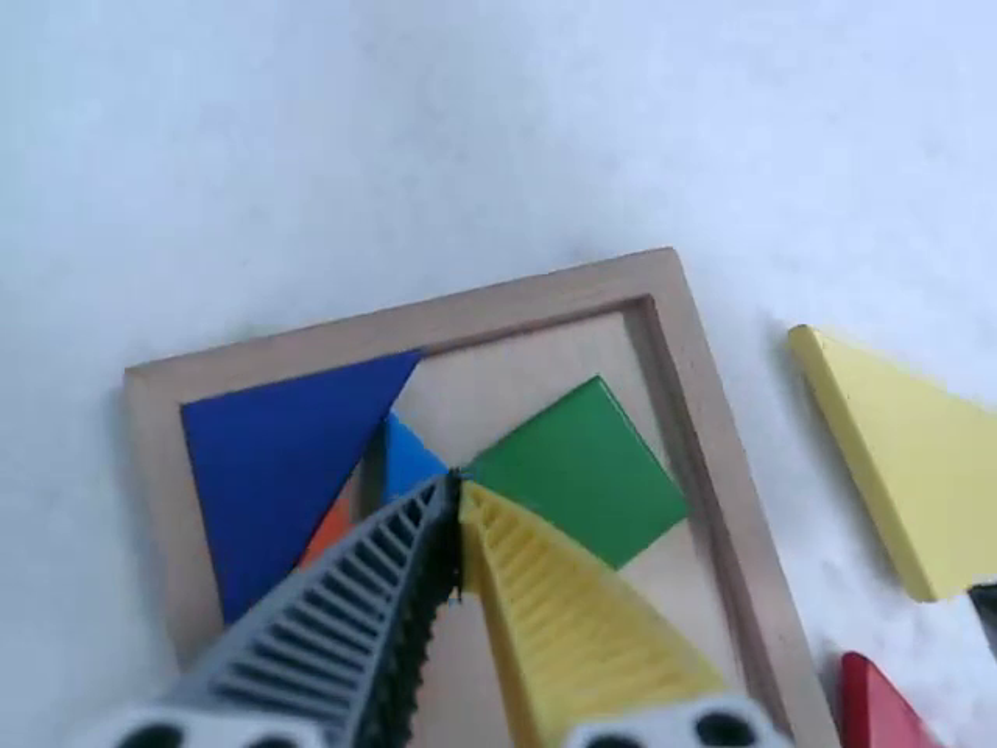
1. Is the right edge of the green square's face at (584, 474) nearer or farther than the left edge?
Farther
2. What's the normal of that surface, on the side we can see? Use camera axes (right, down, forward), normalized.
[0.16, -0.18, -0.97]
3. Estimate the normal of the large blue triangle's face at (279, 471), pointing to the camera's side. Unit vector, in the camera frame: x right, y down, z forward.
[0.15, -0.20, -0.97]
